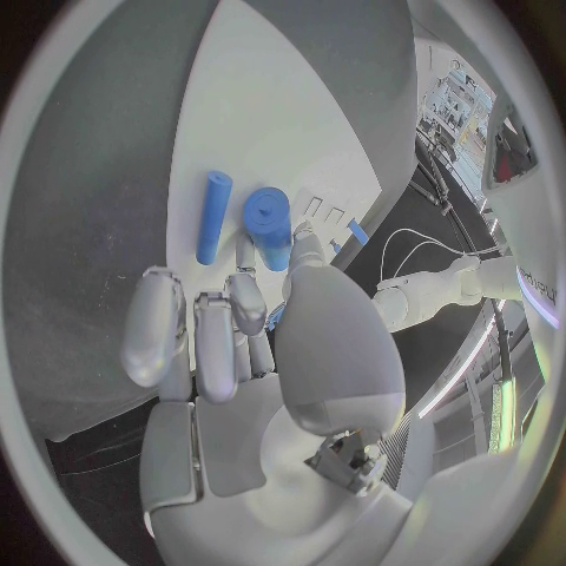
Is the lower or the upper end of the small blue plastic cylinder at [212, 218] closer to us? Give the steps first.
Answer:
Ends: upper [222, 172]; lower [204, 264]
Axis, lower to upper (right, down, forward): [0.47, -0.62, -0.63]
Result: Upper.
